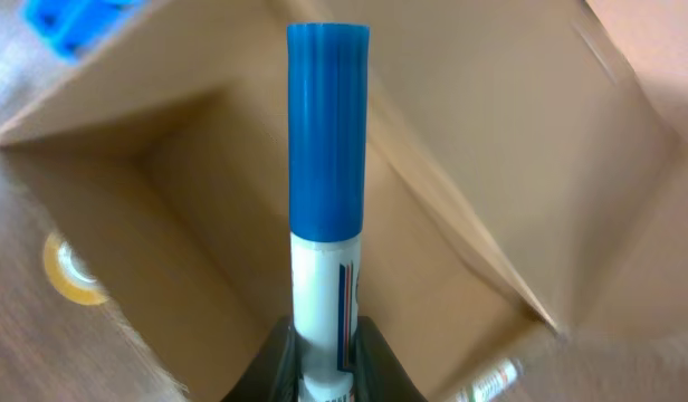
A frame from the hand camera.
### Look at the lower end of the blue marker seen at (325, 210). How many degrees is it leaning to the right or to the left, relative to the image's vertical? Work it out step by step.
Ends: lower (320, 401); upper (330, 23)
Result: 2° left.

